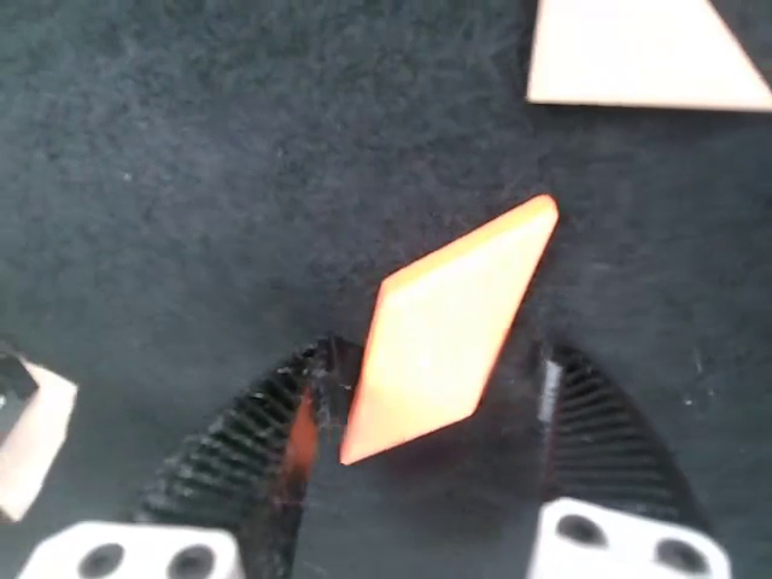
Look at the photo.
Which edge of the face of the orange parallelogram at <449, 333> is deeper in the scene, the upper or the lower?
lower

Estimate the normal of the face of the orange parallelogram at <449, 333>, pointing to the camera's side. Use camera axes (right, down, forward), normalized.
x=-0.11, y=0.50, z=-0.86

